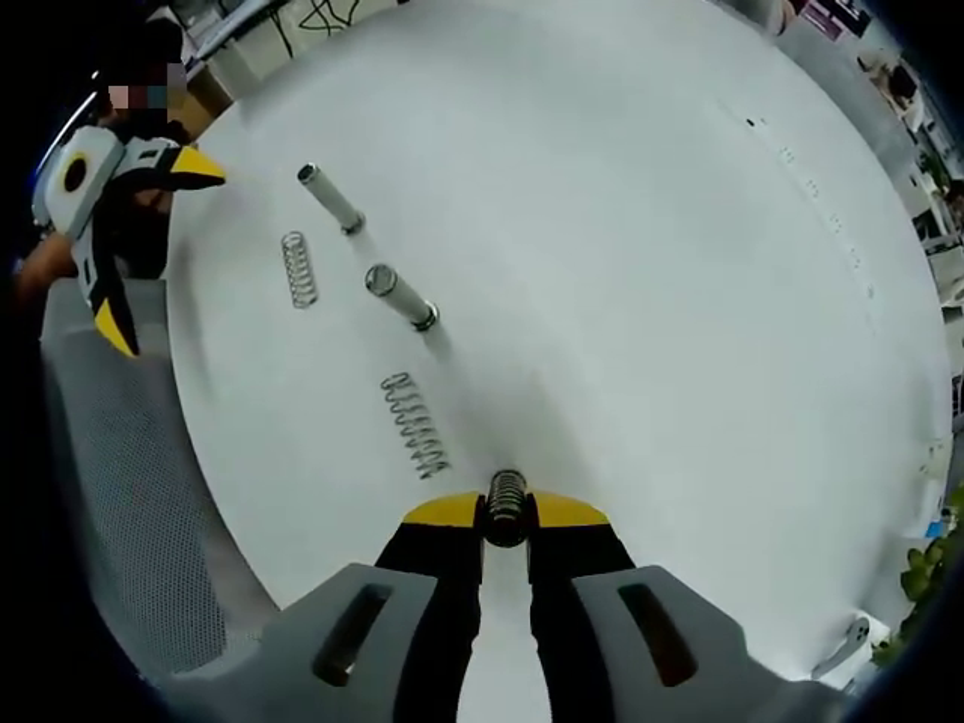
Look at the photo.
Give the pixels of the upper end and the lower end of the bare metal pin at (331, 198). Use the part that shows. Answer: (302, 167) and (360, 229)
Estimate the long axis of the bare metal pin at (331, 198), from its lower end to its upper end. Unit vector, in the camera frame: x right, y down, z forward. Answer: [-0.10, -0.09, -0.99]
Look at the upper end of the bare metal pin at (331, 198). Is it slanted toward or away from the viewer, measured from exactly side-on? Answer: Toward the viewer
